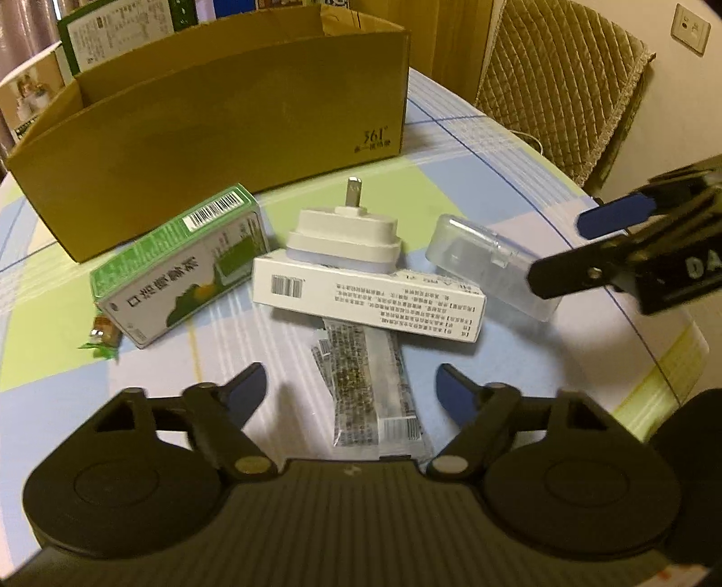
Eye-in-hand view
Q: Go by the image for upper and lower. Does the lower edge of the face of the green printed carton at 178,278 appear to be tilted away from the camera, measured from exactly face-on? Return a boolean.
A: True
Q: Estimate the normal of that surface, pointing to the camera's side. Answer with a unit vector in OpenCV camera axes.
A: (0.66, 0.60, -0.46)
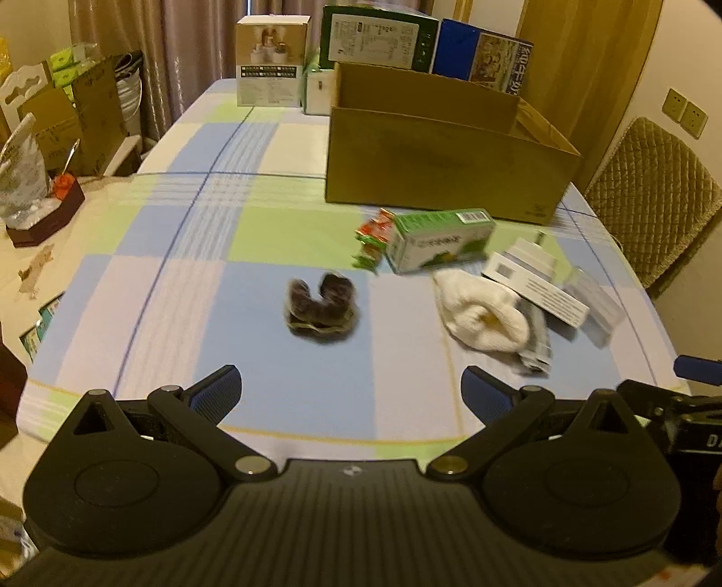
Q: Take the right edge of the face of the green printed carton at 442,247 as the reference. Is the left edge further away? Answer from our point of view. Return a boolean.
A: False
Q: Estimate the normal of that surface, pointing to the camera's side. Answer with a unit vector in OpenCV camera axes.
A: (0.34, 0.73, -0.59)
